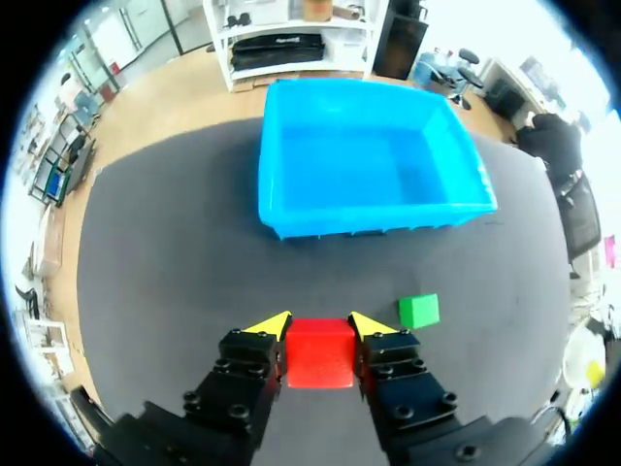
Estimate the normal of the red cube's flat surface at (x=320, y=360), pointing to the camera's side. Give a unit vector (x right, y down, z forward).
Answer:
[-0.06, -0.21, -0.98]
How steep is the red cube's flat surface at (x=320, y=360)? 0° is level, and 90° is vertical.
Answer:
5 deg
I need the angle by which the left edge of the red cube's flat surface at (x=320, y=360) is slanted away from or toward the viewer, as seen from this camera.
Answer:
0 deg
